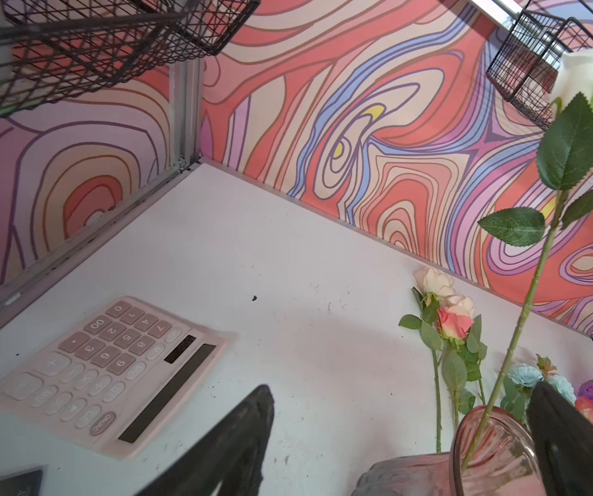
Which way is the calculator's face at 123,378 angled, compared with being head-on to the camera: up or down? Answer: Up.
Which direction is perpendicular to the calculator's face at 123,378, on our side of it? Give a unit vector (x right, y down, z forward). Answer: x=0.12, y=-0.71, z=-0.69
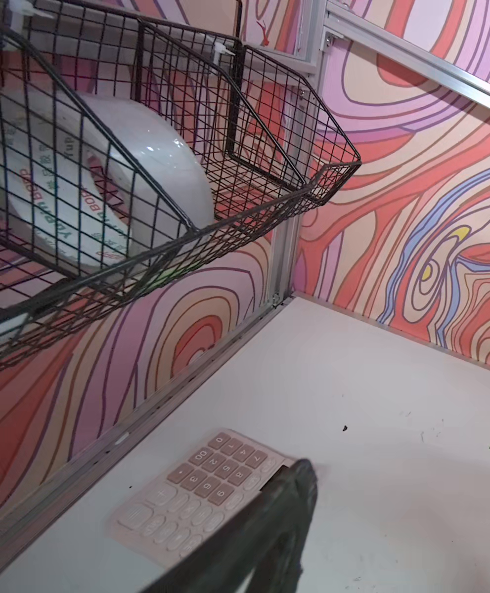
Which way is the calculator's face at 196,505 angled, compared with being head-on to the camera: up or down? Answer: Up.
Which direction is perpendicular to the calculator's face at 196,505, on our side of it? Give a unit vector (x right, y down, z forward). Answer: x=-0.05, y=-0.86, z=-0.52
